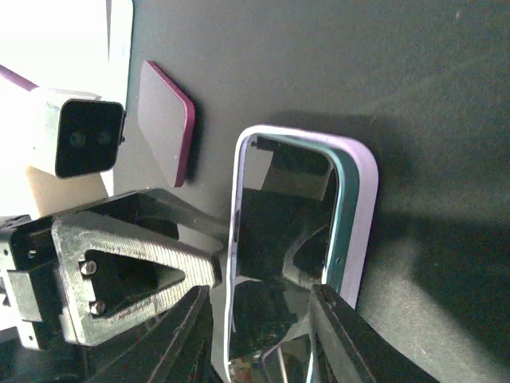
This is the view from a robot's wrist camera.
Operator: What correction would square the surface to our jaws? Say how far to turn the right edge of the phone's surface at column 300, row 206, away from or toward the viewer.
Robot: Turn it away from the viewer by 60°
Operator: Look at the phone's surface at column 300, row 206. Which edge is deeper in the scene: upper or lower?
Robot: The lower edge
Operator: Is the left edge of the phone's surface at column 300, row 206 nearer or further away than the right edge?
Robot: Further away
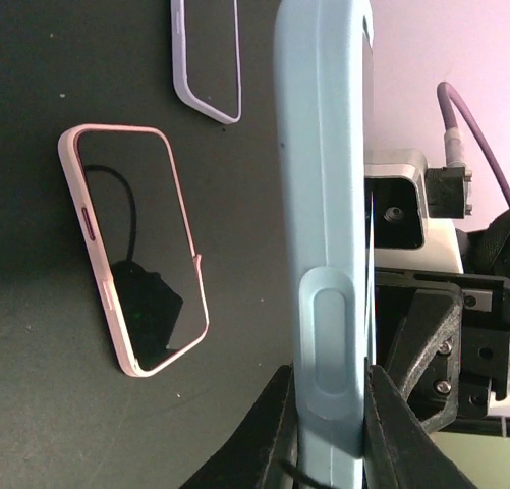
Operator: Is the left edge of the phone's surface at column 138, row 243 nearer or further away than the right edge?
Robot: Nearer
